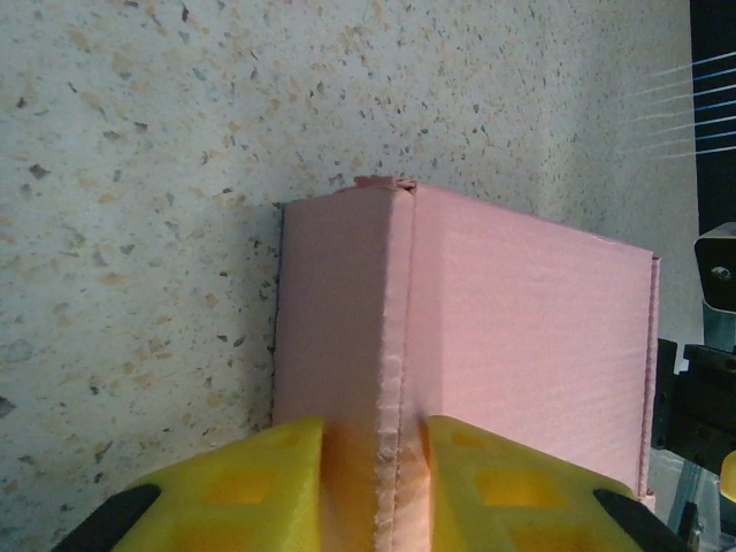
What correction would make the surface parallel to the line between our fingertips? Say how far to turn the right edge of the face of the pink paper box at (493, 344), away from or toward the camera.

turn it 42° toward the camera

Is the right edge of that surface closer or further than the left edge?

further

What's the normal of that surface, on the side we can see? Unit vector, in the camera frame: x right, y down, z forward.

[0.65, 0.01, -0.76]

